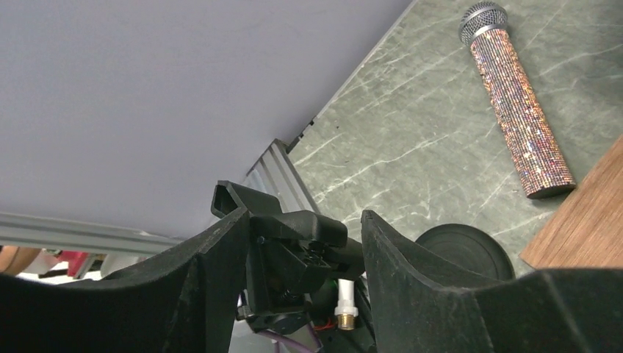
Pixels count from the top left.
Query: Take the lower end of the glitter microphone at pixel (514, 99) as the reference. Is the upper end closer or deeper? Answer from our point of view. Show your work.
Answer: Ends: upper (471, 6); lower (558, 194)
Axis, lower to upper (right, down, forward): (-0.10, -0.91, 0.41)
Result: Deeper
